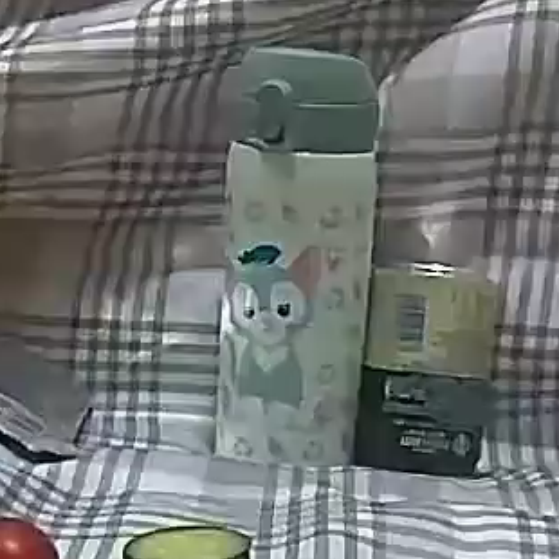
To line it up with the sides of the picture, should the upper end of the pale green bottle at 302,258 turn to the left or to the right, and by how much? Turn it 6 degrees left.
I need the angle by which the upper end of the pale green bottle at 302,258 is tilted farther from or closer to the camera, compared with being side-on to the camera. 11 degrees closer.
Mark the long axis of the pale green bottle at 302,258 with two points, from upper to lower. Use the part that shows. 324,50 and 278,467
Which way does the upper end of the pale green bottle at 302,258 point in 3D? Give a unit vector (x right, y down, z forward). [0.10, -0.97, -0.21]
